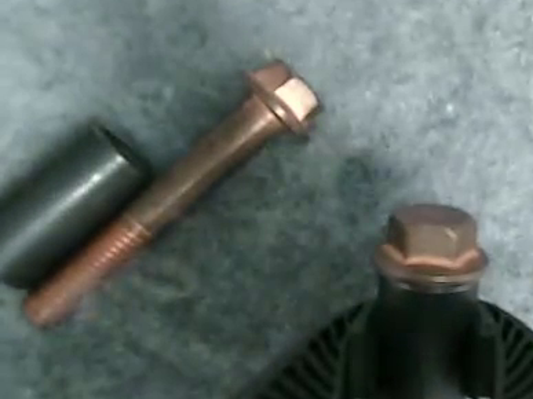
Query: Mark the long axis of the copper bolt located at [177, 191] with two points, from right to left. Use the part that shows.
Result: [302, 80] and [32, 320]
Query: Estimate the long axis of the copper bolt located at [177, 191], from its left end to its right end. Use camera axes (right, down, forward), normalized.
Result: x=0.72, y=-0.68, z=-0.15
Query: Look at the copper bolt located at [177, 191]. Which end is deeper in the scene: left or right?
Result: the left end
